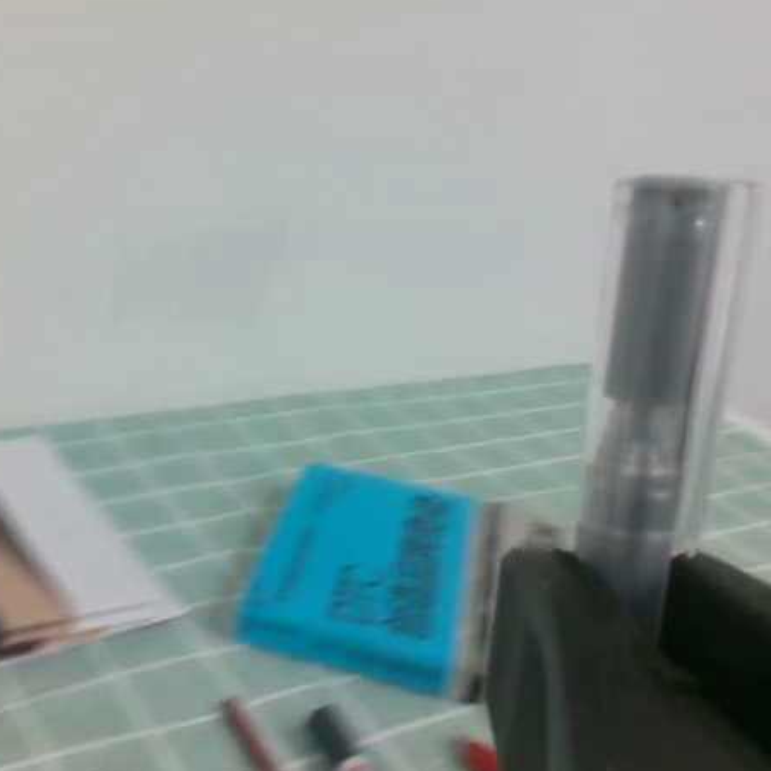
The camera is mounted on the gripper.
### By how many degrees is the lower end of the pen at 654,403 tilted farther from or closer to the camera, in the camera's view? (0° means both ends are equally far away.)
15° farther from the camera.

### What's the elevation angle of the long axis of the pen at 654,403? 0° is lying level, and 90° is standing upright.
81°.

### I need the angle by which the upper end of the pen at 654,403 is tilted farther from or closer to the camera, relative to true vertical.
3° farther from the camera.

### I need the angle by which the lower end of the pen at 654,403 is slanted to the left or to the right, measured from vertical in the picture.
10° to the left.

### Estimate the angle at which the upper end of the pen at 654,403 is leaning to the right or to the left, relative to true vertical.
8° to the left.

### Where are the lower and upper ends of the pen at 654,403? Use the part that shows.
616,622 and 694,177

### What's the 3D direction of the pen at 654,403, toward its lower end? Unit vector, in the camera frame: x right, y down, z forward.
(-0.09, 0.96, 0.26)

